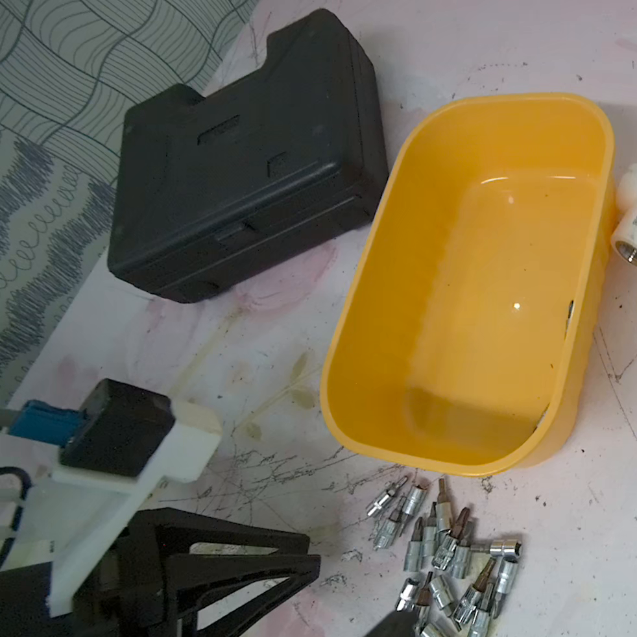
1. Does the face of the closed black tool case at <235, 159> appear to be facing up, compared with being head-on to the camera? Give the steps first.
Normal (right, down, forward): [-0.68, -0.38, -0.62]
Result: Yes.
